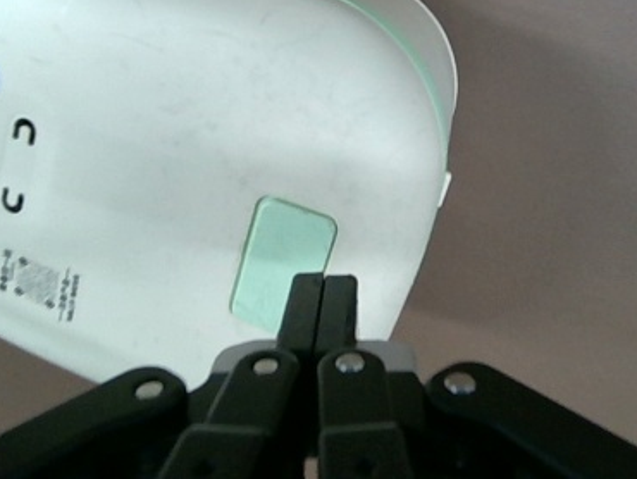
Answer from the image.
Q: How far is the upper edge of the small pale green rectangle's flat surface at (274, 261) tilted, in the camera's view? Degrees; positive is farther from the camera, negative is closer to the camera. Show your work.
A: Normal (right, down, forward): [-0.16, 0.44, -0.88]
Result: -29
